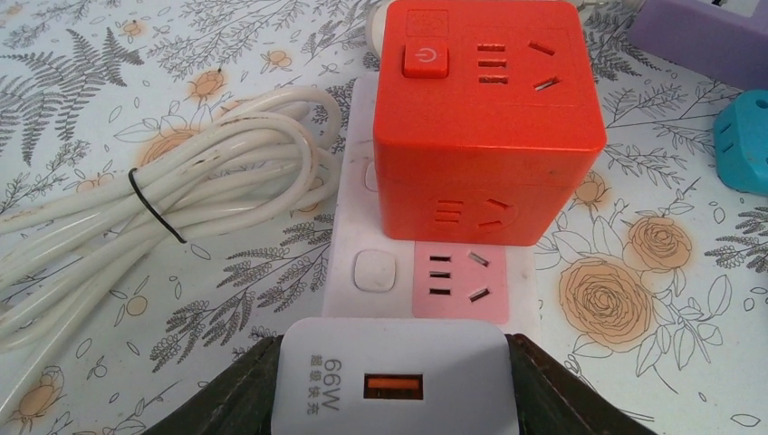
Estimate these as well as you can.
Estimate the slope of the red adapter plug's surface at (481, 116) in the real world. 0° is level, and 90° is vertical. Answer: 1°.
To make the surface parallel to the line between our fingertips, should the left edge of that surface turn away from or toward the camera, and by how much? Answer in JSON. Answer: {"turn": "toward", "degrees": 1}
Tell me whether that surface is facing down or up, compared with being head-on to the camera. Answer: Up.
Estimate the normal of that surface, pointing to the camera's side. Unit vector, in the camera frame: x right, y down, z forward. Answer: (-0.05, -0.43, -0.90)
